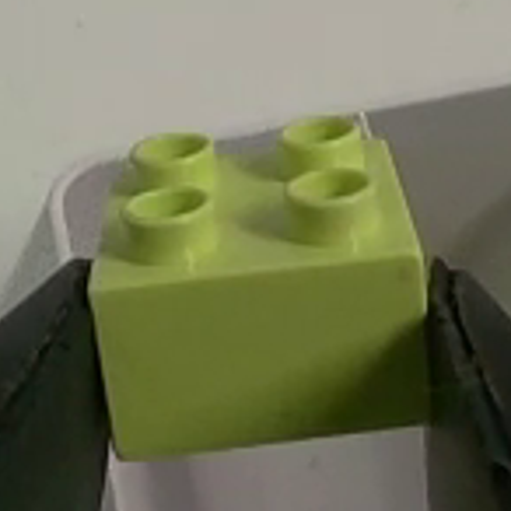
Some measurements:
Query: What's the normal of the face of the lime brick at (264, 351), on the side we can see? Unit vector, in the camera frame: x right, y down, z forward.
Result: x=0.04, y=0.46, z=-0.89
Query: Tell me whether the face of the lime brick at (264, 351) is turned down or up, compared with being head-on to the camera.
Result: Down.
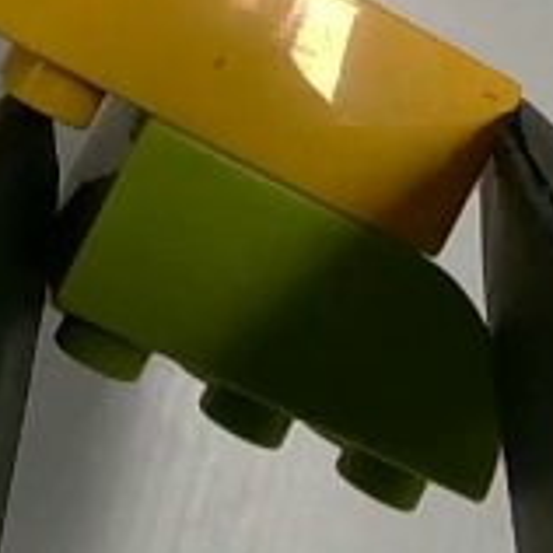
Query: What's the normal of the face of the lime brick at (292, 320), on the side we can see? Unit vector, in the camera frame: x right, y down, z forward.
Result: x=0.16, y=0.18, z=-0.97
